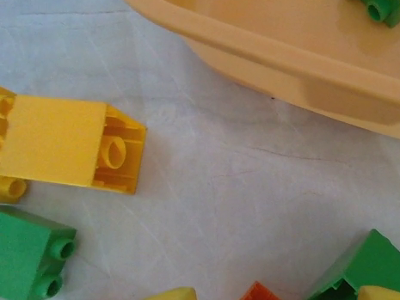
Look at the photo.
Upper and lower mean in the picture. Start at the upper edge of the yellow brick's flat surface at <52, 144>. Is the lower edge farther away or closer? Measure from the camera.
Closer
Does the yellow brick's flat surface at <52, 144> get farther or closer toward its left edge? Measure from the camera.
Farther
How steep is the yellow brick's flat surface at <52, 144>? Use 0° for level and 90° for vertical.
1°
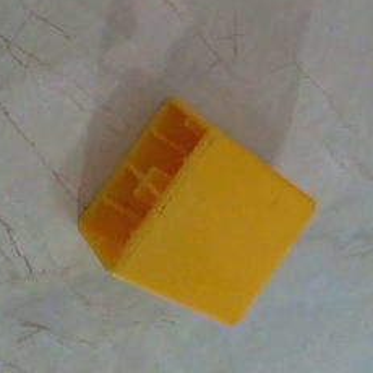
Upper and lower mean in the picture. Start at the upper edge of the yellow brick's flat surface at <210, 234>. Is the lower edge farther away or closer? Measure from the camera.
Farther away
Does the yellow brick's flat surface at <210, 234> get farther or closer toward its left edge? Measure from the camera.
Closer
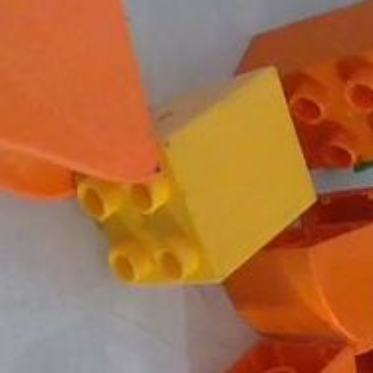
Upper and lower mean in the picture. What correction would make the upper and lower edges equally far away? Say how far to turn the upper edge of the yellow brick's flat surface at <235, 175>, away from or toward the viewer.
Turn it 9° toward the viewer
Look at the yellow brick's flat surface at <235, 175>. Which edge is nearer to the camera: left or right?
Left
